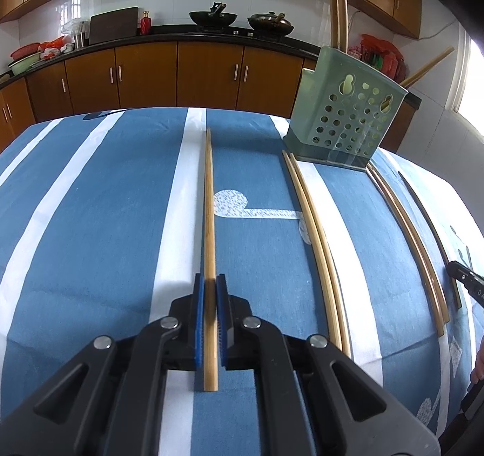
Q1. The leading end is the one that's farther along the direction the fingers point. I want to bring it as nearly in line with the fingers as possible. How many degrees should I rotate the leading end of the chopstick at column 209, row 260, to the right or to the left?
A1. 0 degrees

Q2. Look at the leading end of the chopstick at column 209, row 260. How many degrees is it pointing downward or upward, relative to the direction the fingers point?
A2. up by 36 degrees

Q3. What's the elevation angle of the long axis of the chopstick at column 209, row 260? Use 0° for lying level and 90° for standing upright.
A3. 0 degrees

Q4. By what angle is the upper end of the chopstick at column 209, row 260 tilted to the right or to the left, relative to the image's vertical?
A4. left by 1 degree

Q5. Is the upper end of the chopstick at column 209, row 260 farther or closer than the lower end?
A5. farther

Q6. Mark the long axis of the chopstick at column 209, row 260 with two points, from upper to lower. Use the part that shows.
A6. column 208, row 128 and column 211, row 391

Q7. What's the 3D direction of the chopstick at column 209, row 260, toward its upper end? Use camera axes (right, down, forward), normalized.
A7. x=-0.10, y=-0.78, z=0.62

